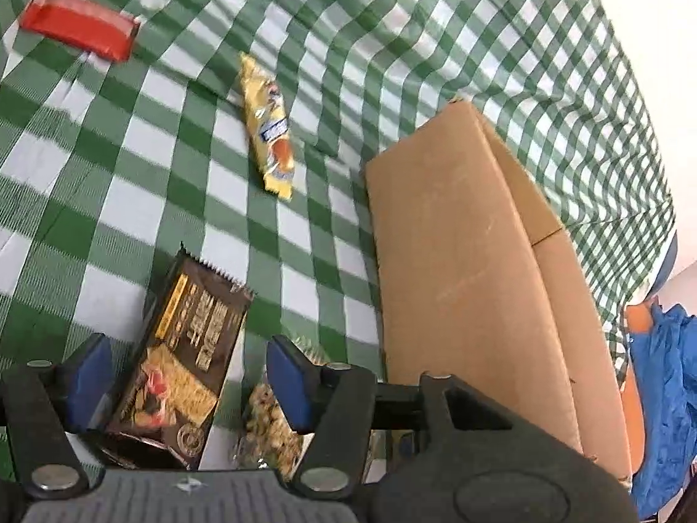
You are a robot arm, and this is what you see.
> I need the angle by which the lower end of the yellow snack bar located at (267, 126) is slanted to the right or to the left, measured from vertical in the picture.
13 degrees right
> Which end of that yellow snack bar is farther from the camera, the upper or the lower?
upper
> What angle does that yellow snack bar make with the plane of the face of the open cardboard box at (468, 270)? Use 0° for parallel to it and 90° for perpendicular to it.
27 degrees
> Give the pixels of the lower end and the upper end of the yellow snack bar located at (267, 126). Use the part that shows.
(283, 201) and (249, 51)
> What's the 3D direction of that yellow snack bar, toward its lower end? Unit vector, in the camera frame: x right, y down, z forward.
[0.20, 0.97, -0.14]
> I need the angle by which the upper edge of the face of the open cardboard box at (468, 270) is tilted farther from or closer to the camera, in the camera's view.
27 degrees farther
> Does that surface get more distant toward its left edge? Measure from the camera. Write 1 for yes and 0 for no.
1
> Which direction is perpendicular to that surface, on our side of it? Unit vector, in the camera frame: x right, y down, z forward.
[-0.66, -0.41, -0.63]
